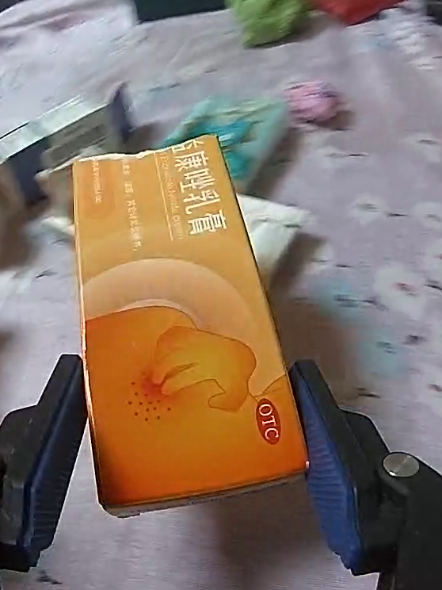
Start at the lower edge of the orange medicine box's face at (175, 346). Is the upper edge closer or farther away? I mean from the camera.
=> farther away
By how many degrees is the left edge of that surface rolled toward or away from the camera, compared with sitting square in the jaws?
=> 5° away from the camera
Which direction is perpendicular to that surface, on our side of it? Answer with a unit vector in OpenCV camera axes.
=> [-0.01, -0.46, -0.89]
